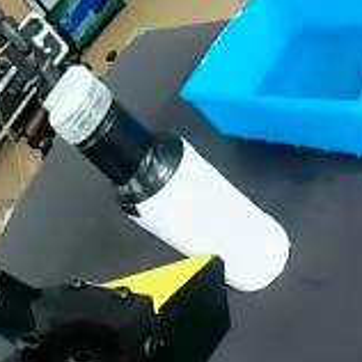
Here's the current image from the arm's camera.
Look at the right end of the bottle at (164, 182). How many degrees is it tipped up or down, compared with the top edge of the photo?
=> Down by 39 degrees.
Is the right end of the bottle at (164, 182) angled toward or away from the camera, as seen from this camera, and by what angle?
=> Away by 26 degrees.
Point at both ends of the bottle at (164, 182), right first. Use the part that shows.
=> (283, 268) and (54, 85)
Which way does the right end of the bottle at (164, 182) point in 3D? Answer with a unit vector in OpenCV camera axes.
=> (0.72, 0.55, 0.43)
